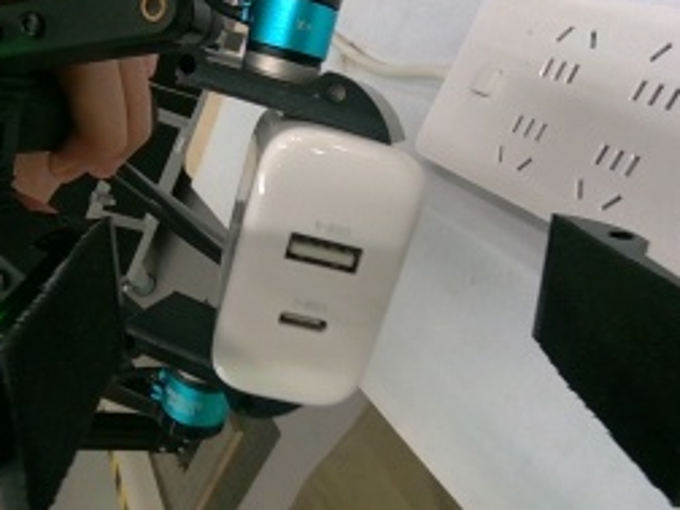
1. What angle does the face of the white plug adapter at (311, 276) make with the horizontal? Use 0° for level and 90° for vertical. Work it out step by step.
Normal (right, down, forward): x=0.06, y=0.32, z=-0.95
Up: x=-0.75, y=-0.21, z=-0.62
Result: 62 degrees.
